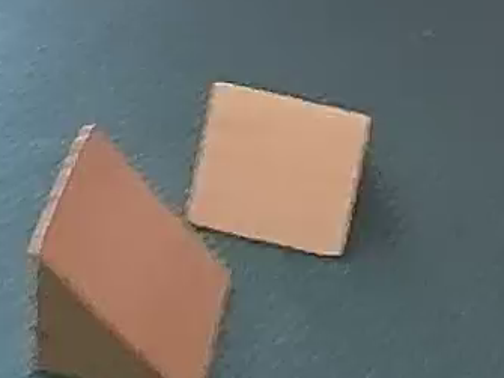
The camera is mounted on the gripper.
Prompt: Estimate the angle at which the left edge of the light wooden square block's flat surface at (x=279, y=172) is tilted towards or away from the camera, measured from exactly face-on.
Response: away by 1 degree

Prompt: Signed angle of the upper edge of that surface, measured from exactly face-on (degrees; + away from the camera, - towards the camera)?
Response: 3

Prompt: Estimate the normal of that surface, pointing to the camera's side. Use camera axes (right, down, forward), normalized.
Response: x=-0.04, y=-0.03, z=-1.00

